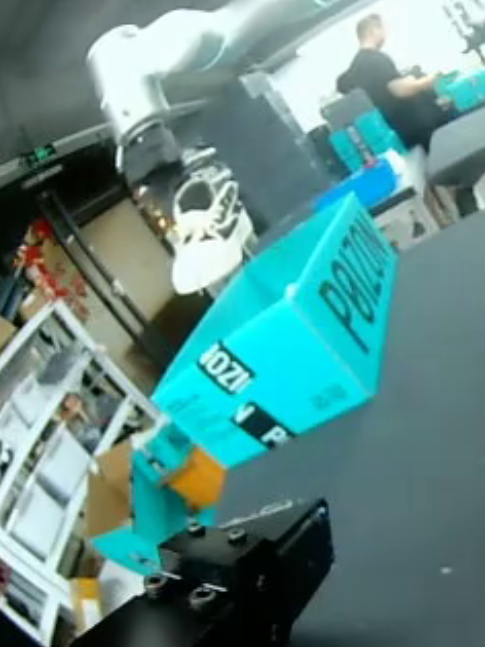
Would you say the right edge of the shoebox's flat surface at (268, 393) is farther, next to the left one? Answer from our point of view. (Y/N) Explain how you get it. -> Normal (right, down, forward): (-0.33, 0.52, -0.79)
Result: N
